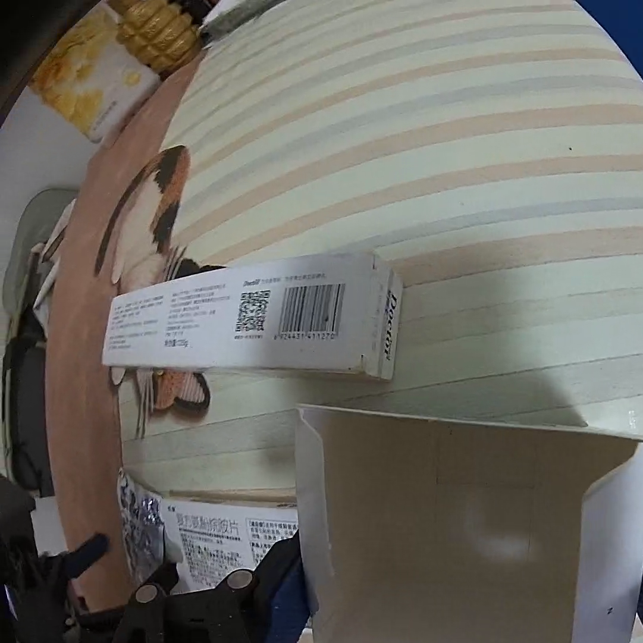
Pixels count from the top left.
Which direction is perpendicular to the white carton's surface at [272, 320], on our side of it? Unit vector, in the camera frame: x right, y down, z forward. (-0.47, -0.26, -0.84)
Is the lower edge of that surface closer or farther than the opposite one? Closer.
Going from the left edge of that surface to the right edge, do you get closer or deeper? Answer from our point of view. Closer.
